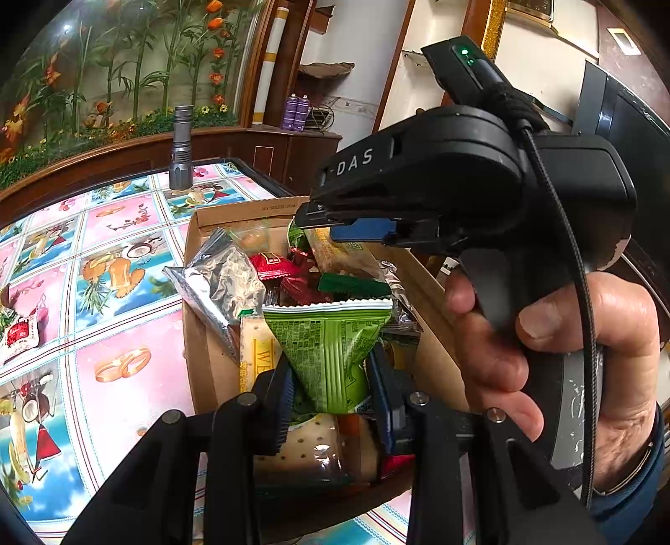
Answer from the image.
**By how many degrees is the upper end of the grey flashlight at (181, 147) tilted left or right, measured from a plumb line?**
Right by 1°

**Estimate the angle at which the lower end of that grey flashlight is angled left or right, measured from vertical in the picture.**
Left by 3°

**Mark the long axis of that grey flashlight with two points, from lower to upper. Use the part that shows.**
(180, 190) and (184, 105)

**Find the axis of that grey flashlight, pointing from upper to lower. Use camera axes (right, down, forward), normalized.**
(-0.19, 0.84, 0.51)

